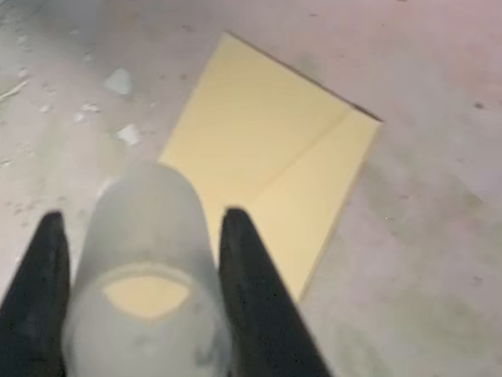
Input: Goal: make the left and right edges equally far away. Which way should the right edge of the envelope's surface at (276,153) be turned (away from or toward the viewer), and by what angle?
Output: turn it away from the viewer by 11 degrees
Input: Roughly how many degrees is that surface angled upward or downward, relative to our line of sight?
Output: up by 4 degrees
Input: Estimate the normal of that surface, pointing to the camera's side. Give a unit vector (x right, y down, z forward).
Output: [-0.22, -0.02, -0.97]
